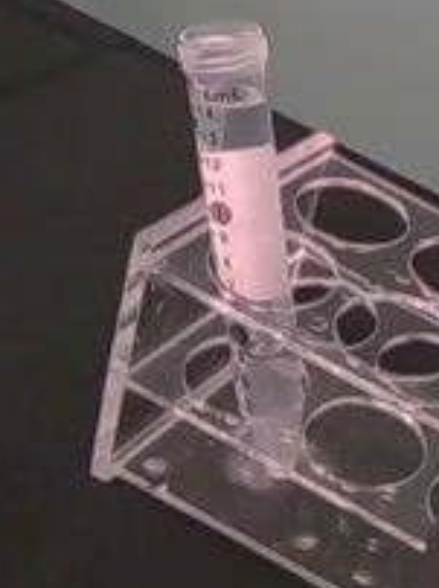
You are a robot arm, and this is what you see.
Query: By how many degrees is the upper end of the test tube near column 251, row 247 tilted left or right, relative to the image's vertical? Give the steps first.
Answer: Ends: upper column 220, row 22; lower column 282, row 475
Result: 8 degrees left
